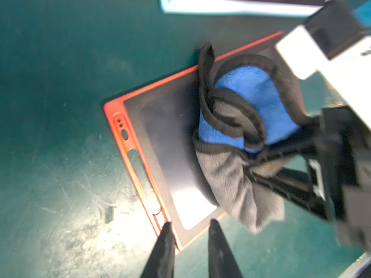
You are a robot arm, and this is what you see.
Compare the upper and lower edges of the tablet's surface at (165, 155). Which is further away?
lower
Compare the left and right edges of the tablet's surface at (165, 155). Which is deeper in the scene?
right
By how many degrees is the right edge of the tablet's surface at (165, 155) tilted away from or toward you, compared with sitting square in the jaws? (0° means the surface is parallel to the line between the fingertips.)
27 degrees away
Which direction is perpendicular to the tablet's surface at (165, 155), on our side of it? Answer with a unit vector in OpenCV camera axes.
(0.42, 0.16, -0.89)
